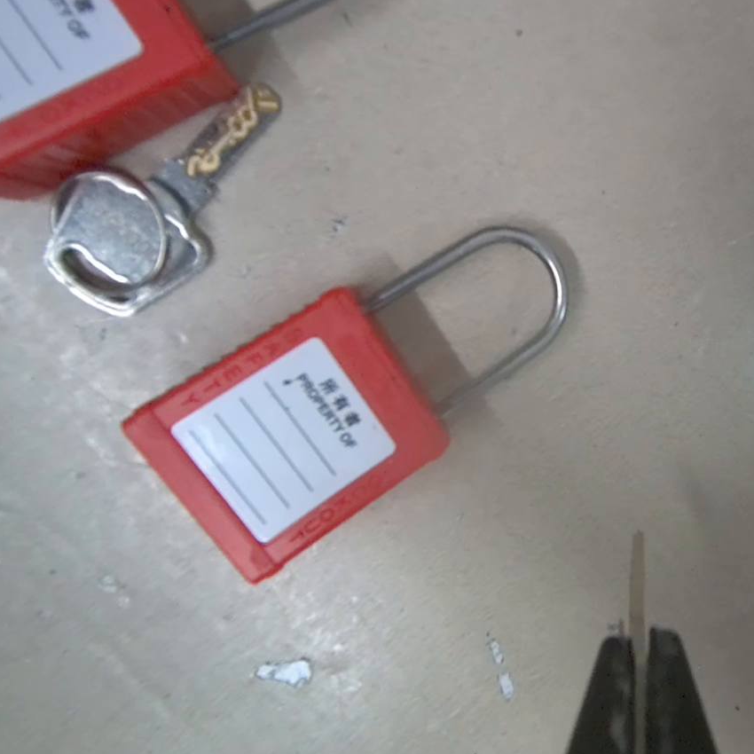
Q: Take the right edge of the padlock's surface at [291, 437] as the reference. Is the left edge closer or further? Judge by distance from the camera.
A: Further
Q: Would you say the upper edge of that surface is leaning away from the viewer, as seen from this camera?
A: Nope
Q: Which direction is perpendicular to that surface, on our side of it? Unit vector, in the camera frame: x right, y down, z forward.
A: (-0.08, 0.15, -0.99)
